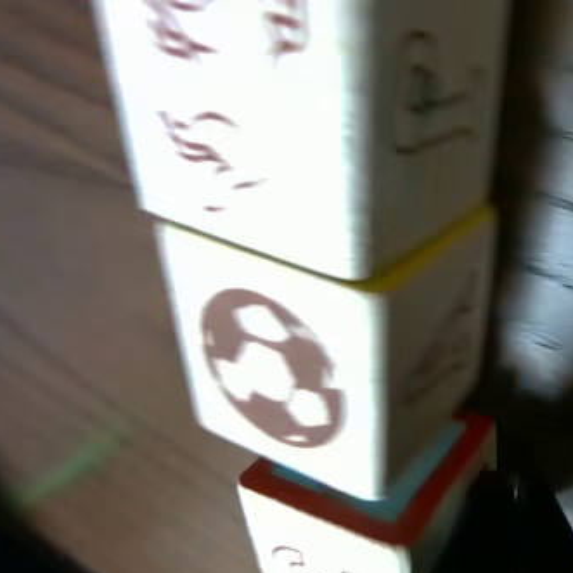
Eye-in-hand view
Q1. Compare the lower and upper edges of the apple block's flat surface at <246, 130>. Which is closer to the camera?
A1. Upper.

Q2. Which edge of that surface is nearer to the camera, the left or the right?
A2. Right.

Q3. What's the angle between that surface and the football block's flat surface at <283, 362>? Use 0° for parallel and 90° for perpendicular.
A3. 0 degrees.

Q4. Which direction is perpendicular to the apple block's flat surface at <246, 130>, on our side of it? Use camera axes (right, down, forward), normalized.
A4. x=-0.65, y=0.40, z=-0.65

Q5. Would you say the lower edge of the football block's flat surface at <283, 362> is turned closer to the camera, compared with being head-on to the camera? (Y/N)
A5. N

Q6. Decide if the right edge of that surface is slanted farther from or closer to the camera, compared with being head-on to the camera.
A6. Closer.

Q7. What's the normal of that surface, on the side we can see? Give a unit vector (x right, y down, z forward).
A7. x=-0.65, y=0.40, z=-0.65

